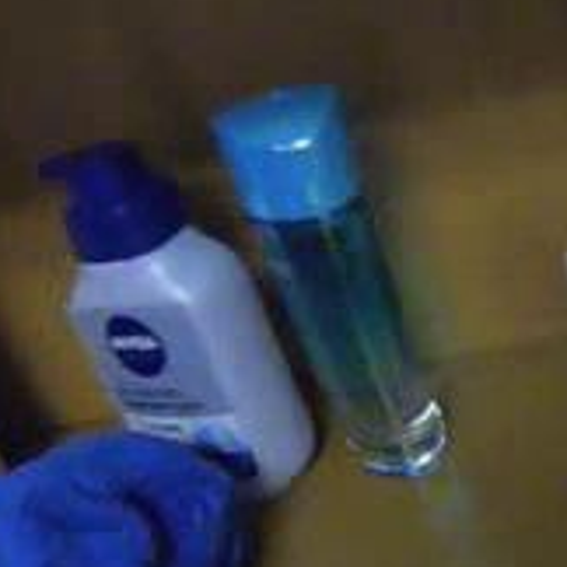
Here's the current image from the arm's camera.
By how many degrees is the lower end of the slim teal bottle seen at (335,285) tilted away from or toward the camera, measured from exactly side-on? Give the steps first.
Ends: lower (414,475); upper (265,93)
Axis, upper to lower (right, down, forward): (0.32, 0.82, 0.47)
Result: Away from the camera by 31 degrees.
